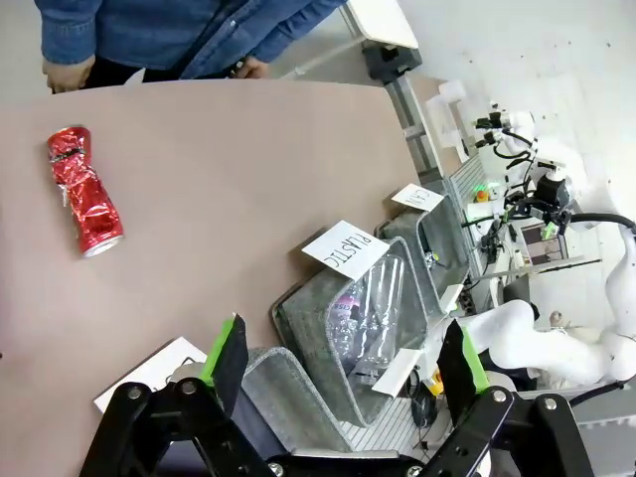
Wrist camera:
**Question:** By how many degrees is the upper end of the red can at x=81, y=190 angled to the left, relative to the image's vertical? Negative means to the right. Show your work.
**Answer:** Ends: upper x=61, y=129; lower x=106, y=250
Result: 20

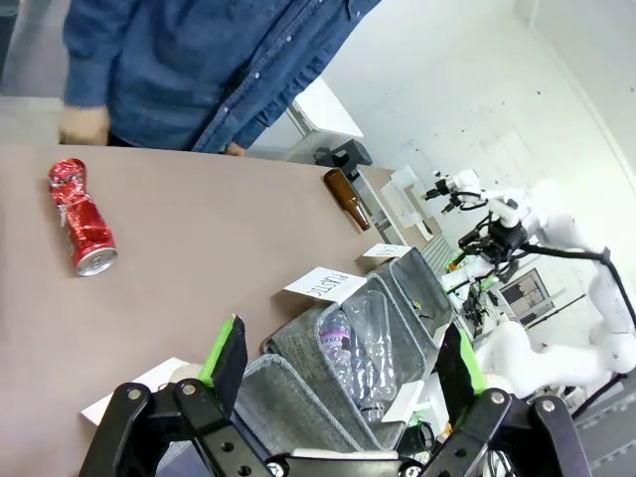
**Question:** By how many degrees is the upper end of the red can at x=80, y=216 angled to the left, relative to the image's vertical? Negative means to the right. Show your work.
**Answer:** Ends: upper x=62, y=160; lower x=100, y=271
Result: 19

